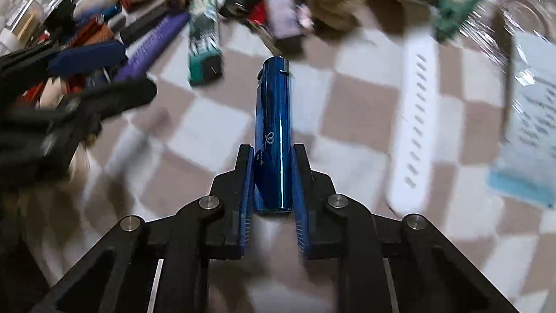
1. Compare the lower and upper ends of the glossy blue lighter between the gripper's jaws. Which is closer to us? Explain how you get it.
Ends: upper (x=275, y=56); lower (x=270, y=215)
Axis, lower to upper (right, down, forward): [0.02, -0.95, 0.32]
Result: lower
